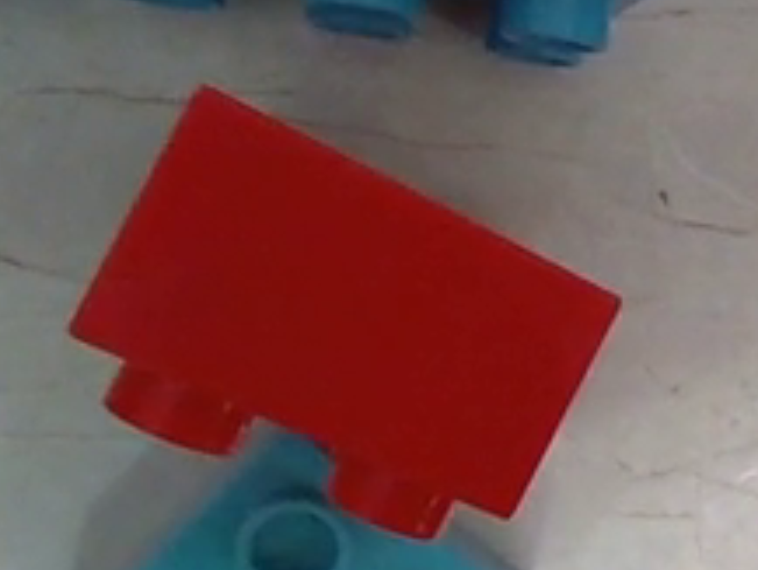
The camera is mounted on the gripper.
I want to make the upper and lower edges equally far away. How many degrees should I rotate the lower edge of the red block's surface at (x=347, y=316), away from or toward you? turn it 6° toward me
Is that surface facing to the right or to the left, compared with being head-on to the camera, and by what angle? 1° to the left
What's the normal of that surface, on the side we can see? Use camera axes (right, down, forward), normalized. x=0.00, y=0.08, z=-1.00
